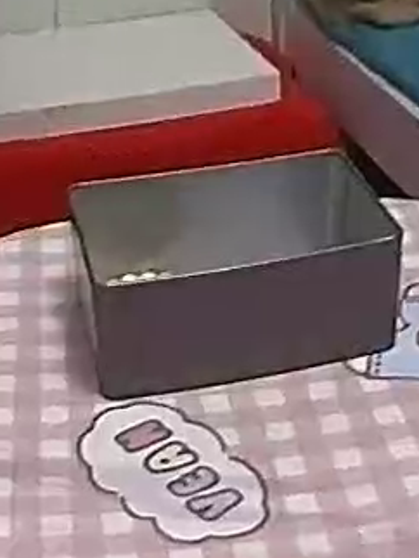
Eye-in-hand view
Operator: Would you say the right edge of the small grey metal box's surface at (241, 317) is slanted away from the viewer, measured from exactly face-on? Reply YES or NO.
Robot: YES
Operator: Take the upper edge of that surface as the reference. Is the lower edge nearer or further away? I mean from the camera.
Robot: further away
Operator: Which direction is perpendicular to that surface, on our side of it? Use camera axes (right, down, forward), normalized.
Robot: (0.24, 0.54, -0.81)
